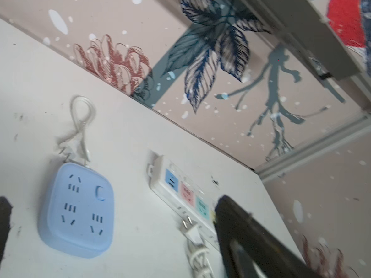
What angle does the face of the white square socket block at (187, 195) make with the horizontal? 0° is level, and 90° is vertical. 1°
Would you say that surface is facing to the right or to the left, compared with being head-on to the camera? To the right
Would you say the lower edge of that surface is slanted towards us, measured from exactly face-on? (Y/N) Y
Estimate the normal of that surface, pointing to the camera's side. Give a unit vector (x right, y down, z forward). (0.73, -0.53, -0.43)
